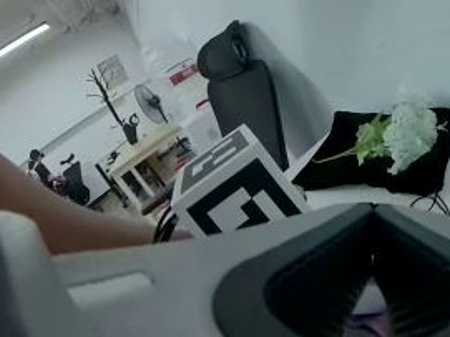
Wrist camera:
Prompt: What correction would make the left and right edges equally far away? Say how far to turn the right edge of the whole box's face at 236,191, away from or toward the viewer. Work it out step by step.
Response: Normal (right, down, forward): [-0.12, 0.09, -0.99]
Result: Turn it 4 degrees away from the viewer

